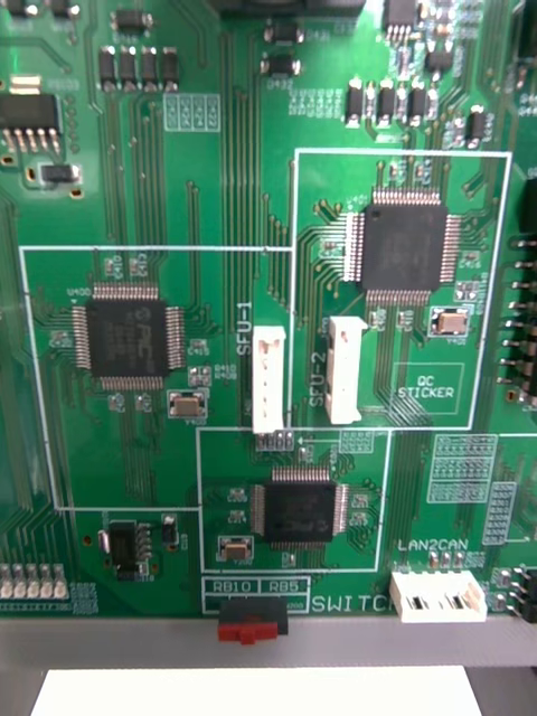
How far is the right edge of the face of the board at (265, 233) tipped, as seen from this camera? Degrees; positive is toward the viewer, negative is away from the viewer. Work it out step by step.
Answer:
Normal (right, down, forward): [0.03, 0.27, -0.96]
Result: -1
